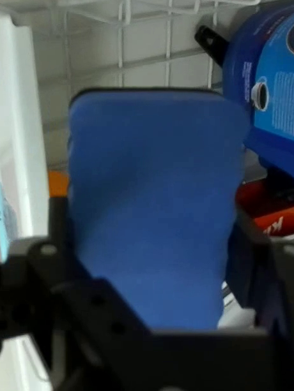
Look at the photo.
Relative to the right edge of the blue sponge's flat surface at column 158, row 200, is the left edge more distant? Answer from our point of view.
nope
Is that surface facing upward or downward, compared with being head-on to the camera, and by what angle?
down by 13°
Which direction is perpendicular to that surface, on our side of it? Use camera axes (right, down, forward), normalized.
x=0.17, y=0.21, z=-0.96
